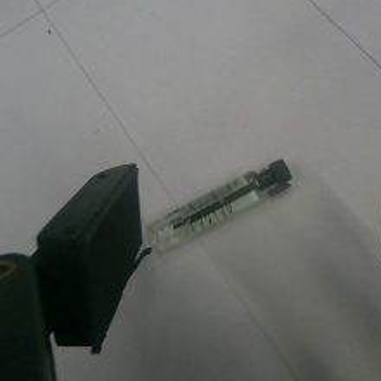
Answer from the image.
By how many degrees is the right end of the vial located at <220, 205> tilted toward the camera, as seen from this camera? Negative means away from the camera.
6
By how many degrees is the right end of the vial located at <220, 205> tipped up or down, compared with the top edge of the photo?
27 degrees up
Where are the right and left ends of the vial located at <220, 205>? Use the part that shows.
<289, 169> and <149, 241>
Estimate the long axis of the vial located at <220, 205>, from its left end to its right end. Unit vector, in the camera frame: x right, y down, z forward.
[0.88, -0.45, -0.15]
